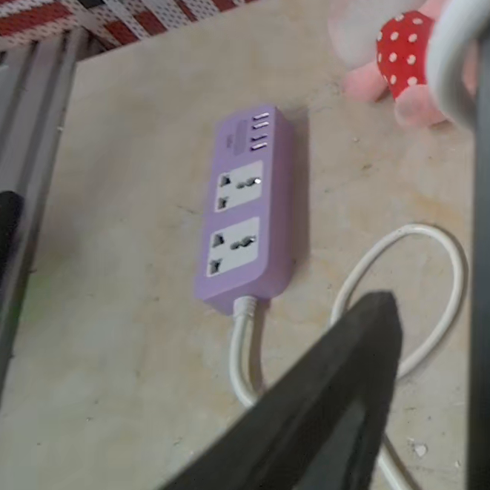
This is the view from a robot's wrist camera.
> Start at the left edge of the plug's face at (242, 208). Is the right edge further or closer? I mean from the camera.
closer
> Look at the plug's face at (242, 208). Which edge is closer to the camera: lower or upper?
lower
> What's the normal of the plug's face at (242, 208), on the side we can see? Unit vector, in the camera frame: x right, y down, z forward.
[-0.50, -0.44, -0.74]
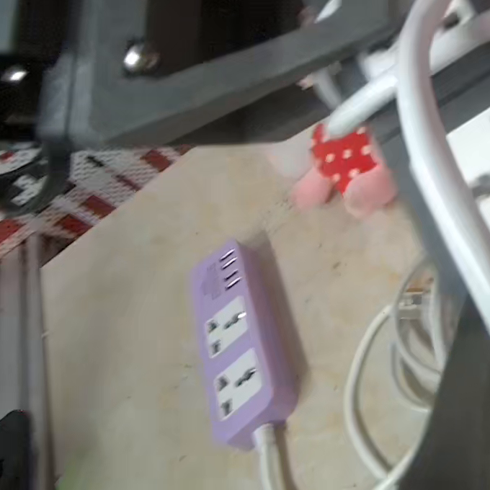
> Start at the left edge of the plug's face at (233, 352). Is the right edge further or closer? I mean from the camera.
closer
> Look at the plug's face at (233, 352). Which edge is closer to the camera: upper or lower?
lower
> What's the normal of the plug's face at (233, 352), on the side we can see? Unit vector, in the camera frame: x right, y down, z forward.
[-0.61, -0.41, -0.68]
